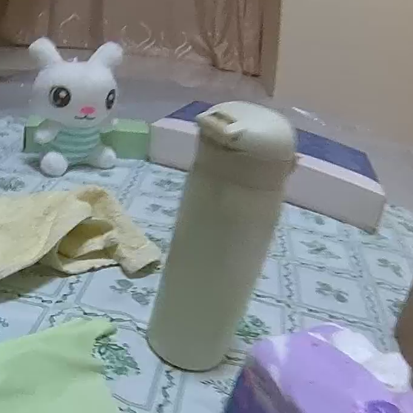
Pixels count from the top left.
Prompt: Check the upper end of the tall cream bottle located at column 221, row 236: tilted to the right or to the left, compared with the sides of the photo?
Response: right

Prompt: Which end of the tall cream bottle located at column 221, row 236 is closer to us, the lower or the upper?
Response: the upper end

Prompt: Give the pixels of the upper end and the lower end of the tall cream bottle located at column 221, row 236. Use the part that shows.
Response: column 249, row 102 and column 180, row 368

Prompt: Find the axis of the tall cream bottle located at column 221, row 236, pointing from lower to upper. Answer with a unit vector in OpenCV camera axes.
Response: (0.23, -0.90, -0.36)

